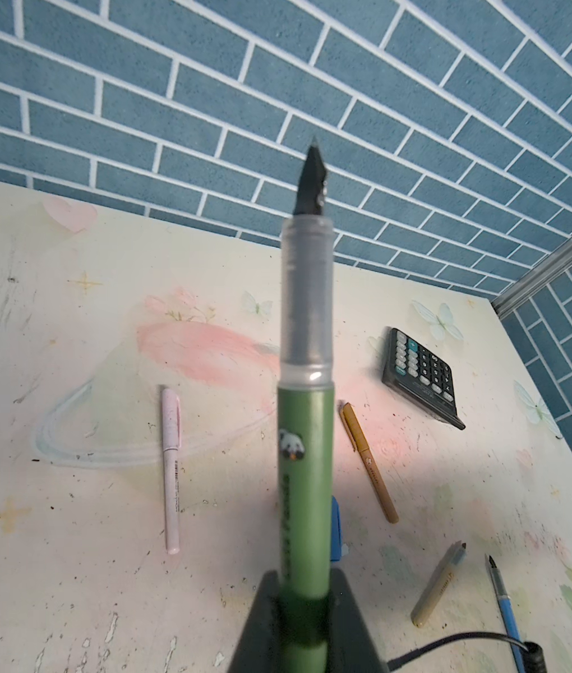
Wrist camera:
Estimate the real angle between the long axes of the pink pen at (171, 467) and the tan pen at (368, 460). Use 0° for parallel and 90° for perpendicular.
15 degrees
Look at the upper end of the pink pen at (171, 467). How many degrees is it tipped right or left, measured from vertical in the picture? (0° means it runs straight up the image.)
left by 1 degree
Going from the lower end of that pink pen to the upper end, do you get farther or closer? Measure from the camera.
farther
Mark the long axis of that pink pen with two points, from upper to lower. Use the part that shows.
(170, 388) and (172, 554)
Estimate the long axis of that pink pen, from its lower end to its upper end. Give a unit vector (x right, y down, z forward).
x=-0.15, y=-0.83, z=0.54
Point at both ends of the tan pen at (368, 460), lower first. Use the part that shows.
(395, 522) and (342, 404)
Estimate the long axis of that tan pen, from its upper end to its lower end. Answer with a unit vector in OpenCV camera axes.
x=0.38, y=0.84, z=-0.40
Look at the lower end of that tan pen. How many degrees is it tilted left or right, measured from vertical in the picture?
right by 24 degrees
